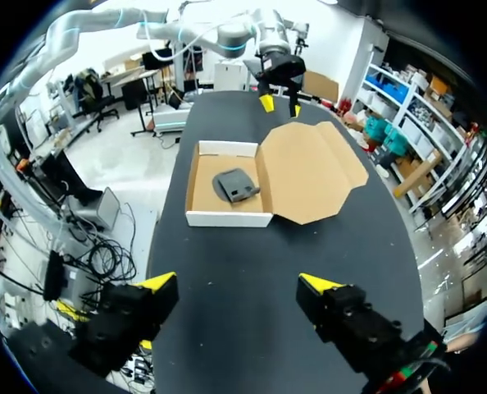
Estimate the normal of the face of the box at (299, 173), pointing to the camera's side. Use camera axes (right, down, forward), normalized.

[-0.41, -0.50, -0.76]

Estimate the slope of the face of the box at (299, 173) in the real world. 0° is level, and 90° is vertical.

32°

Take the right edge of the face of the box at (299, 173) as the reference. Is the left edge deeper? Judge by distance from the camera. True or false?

true

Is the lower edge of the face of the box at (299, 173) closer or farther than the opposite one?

closer

